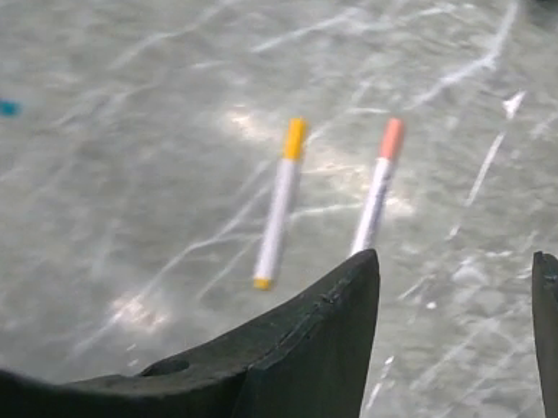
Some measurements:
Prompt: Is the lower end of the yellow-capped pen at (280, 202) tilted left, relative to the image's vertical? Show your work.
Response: Ends: lower (262, 289); upper (299, 118)
Result: Yes.

